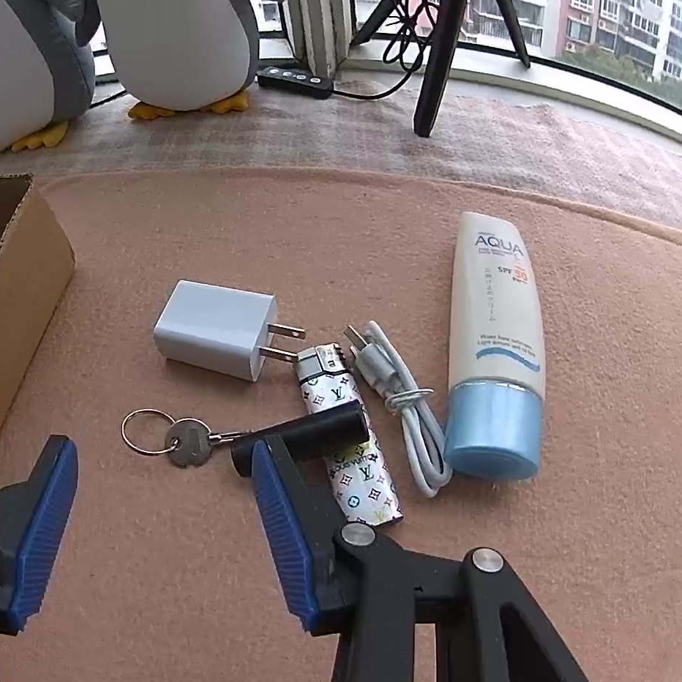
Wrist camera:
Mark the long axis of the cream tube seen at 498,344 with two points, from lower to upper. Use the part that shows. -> 488,478 and 489,210
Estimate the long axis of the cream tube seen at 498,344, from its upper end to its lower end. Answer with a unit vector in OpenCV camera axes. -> (-0.22, 0.78, -0.59)
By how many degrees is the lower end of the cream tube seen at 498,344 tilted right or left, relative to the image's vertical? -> 0 degrees
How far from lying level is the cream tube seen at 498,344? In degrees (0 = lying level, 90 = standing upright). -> 3 degrees
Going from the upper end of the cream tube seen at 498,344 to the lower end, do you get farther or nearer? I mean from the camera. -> Nearer
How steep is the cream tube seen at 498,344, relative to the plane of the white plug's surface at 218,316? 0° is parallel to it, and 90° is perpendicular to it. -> 4 degrees
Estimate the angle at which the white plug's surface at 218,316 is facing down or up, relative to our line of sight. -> Up by 36 degrees
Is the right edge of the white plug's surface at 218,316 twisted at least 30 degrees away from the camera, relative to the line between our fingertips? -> No
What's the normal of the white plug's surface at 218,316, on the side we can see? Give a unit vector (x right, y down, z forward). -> (0.06, -0.53, -0.85)
